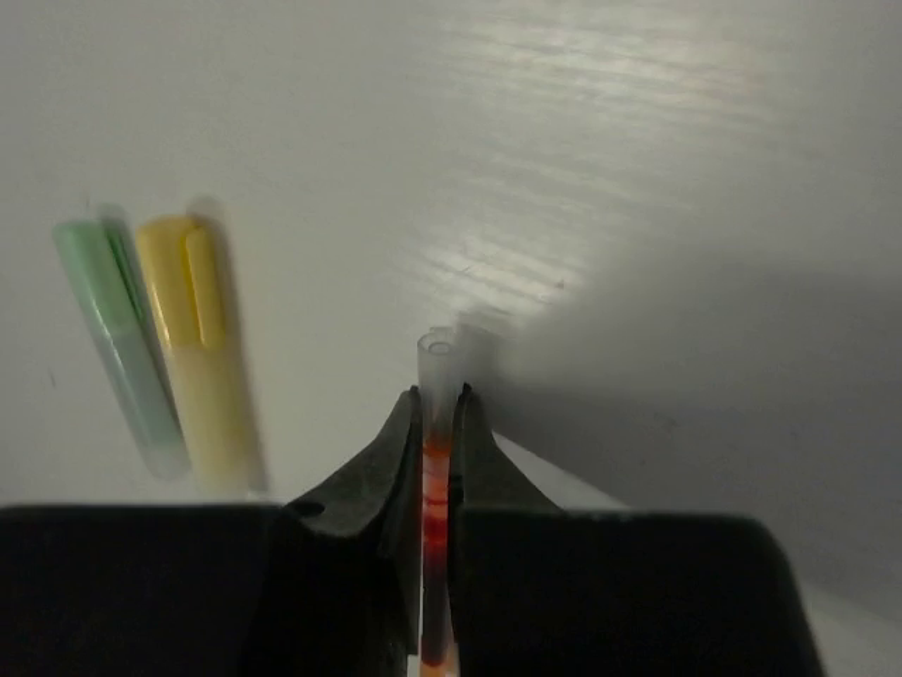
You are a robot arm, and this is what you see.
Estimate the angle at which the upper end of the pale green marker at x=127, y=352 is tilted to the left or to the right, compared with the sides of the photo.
19 degrees left.
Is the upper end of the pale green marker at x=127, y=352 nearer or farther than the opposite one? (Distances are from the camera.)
Nearer.
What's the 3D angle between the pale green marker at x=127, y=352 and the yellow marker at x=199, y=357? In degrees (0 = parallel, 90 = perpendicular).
7 degrees.
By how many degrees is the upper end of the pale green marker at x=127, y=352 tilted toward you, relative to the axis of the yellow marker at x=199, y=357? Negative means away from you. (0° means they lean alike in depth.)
-7
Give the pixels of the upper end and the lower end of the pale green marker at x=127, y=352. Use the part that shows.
x=83, y=220 and x=170, y=477
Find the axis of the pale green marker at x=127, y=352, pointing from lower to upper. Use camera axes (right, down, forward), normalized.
(-0.07, -0.91, -0.40)
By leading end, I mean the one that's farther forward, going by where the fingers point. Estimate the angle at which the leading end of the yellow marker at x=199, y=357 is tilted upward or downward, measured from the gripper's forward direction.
69 degrees up.
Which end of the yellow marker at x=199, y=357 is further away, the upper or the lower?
Lower.
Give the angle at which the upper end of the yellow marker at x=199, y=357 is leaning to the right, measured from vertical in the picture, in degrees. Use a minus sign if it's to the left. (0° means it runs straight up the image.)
-14
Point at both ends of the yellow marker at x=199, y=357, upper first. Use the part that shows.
x=166, y=217 and x=233, y=492
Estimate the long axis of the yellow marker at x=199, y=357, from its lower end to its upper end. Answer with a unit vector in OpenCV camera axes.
(0.01, -0.87, -0.49)
